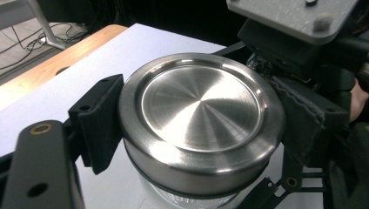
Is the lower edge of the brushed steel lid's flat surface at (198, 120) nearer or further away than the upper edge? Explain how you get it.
Normal (right, down, forward): x=0.02, y=-0.66, z=-0.75
Result: Nearer
